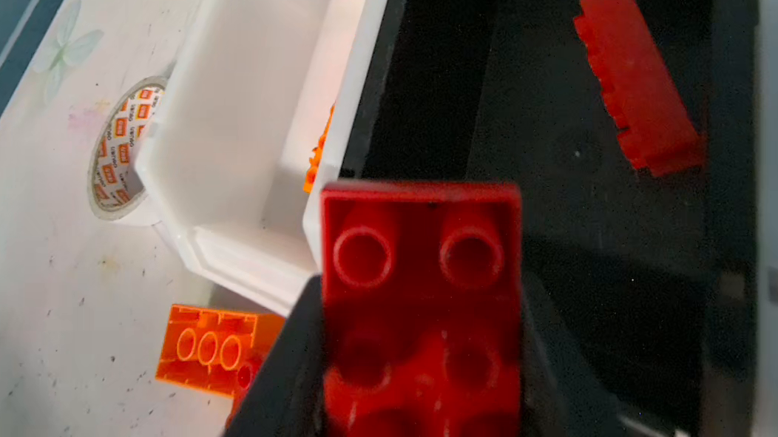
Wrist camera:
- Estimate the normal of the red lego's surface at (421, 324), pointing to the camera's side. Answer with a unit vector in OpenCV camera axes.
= x=-0.10, y=0.28, z=-0.95
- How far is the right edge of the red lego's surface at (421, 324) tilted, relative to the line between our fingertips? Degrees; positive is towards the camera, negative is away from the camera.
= 3
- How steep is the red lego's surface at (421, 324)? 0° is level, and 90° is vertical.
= 35°
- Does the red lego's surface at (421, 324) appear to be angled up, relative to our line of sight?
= no
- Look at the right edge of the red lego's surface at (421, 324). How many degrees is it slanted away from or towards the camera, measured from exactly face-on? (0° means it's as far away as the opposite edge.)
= towards by 2°
